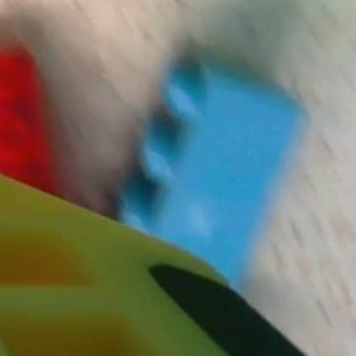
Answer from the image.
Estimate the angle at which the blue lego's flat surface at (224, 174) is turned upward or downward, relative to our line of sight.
downward by 17°
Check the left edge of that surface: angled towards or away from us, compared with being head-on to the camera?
towards us
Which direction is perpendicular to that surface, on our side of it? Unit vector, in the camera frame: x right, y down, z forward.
x=0.10, y=0.30, z=-0.95
